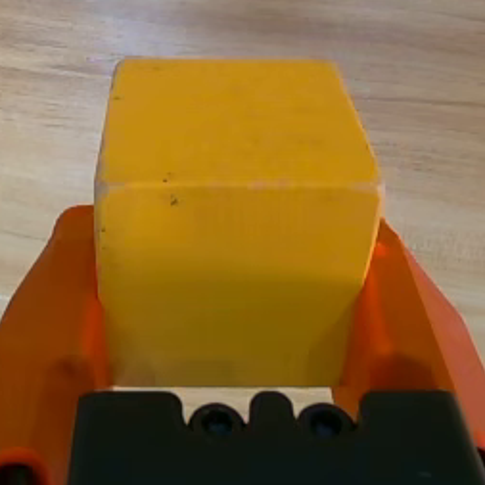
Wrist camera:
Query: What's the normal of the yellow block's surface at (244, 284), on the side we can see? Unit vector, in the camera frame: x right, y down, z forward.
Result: (0.07, 0.61, -0.79)
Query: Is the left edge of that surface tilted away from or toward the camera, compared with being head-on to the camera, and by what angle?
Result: 5° toward
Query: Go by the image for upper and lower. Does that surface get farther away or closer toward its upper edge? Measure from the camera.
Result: Closer
